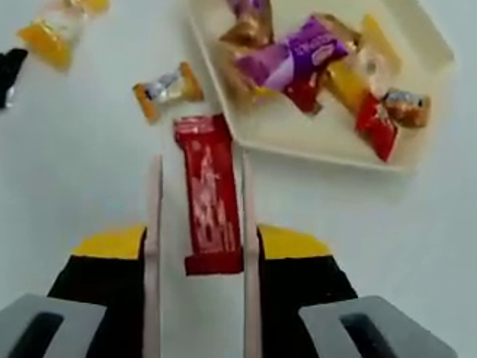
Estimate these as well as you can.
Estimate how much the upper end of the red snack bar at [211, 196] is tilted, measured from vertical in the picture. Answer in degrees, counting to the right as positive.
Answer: -5
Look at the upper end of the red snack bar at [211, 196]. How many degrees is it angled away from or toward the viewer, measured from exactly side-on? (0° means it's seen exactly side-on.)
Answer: 8° away
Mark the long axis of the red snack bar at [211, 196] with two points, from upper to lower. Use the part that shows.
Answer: [204, 116] and [219, 274]
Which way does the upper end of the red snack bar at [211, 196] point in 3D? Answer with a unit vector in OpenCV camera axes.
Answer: (-0.12, -0.98, 0.17)
